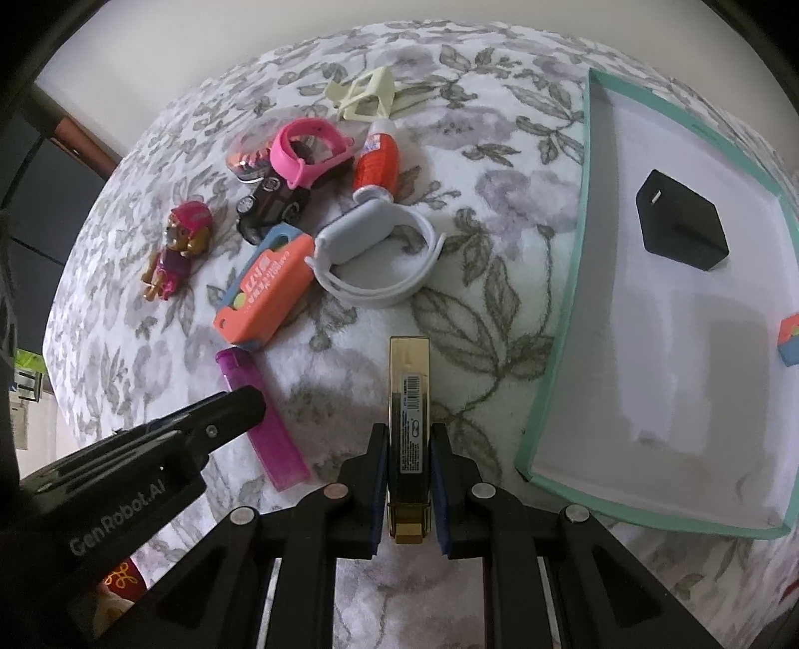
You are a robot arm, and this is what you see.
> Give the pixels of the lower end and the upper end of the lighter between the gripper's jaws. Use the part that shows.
(409,543) and (410,336)
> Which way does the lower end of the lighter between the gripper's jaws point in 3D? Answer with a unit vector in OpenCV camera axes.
x=-0.01, y=0.98, z=-0.22
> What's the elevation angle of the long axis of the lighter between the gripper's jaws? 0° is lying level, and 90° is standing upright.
4°
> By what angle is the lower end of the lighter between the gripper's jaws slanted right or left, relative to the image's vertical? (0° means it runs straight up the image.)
0°
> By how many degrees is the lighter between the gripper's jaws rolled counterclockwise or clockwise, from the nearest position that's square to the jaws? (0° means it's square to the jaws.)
0°
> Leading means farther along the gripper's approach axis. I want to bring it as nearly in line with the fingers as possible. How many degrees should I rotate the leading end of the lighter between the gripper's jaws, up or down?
turn it down by 68°
